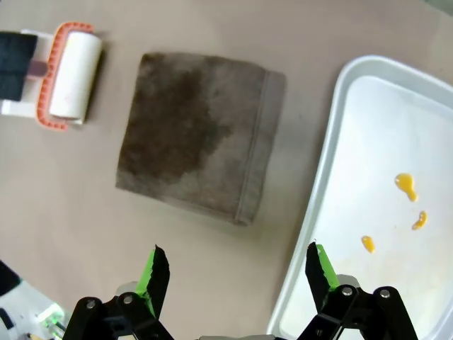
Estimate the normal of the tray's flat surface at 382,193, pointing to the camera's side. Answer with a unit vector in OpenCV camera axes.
(-0.18, 0.07, -0.98)
